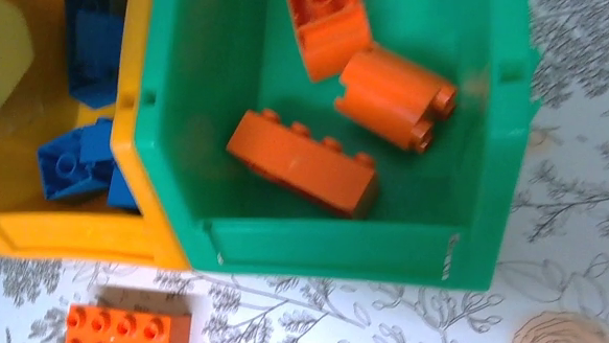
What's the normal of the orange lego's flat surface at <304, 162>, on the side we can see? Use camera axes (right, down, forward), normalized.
(-0.24, -0.30, -0.92)
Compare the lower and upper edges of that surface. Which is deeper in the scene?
The upper edge.
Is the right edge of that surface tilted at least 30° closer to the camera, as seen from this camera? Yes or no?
No.
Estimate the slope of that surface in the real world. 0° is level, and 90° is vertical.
2°.
